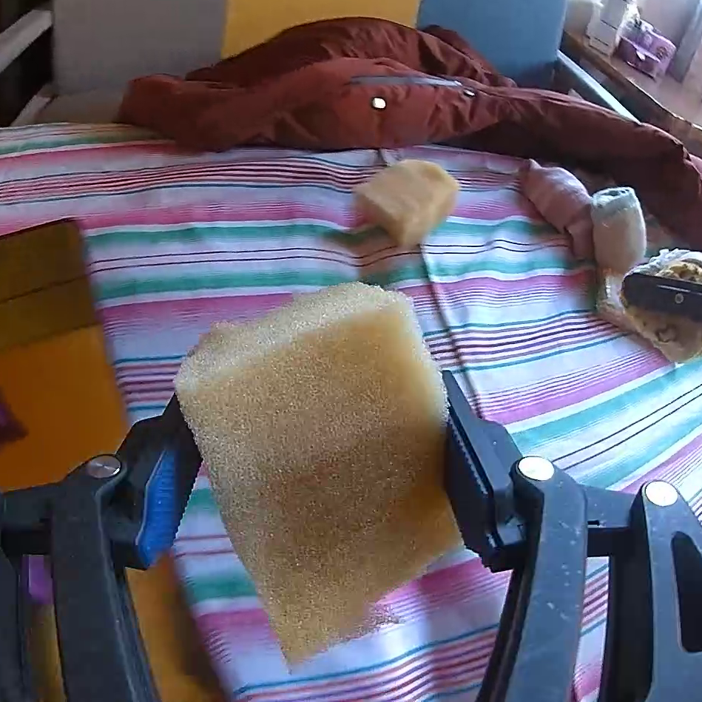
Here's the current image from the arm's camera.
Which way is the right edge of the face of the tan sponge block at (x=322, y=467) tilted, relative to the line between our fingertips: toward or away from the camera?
Away.
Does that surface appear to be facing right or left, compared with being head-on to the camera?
Right.
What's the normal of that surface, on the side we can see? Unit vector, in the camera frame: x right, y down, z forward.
x=0.30, y=-0.10, z=-0.95
